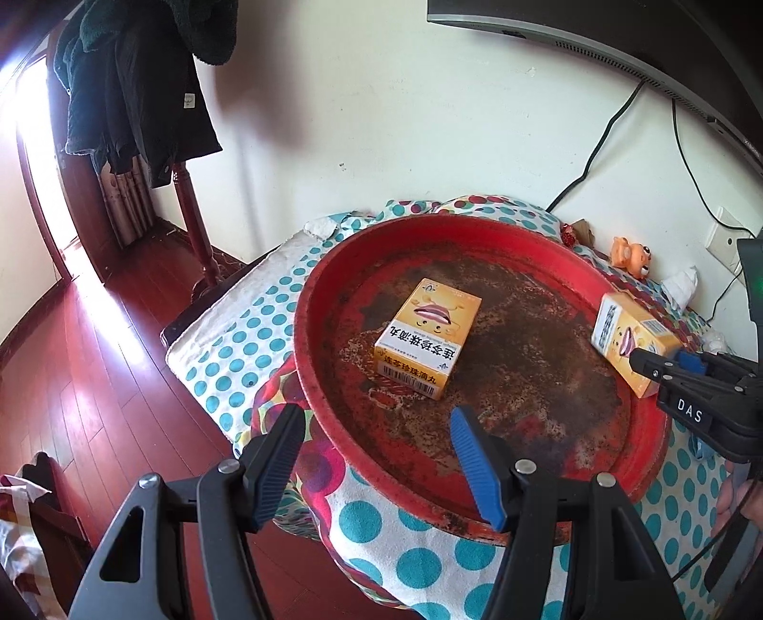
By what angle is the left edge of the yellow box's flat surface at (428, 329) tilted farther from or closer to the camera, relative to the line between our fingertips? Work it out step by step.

Normal (right, down, forward): (0.04, -0.74, -0.67)
Line between the fingertips: (1.00, 0.01, 0.03)
Result: Closer to the camera by 1 degree.

